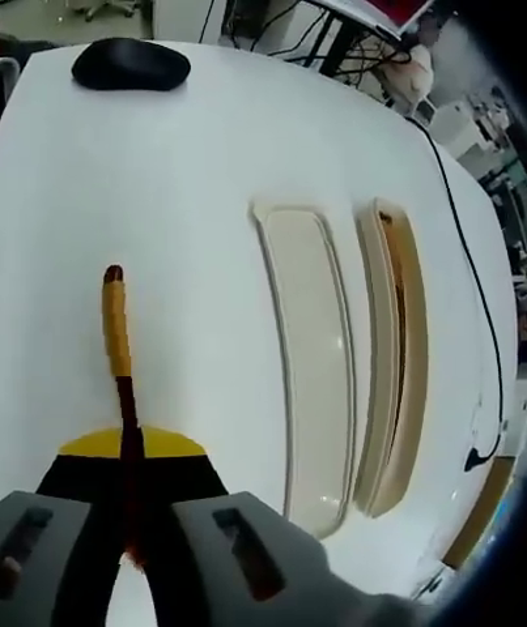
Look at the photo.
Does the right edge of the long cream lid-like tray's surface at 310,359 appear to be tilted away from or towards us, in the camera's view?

away

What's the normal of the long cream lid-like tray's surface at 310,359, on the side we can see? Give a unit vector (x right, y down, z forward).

[0.43, -0.15, -0.89]

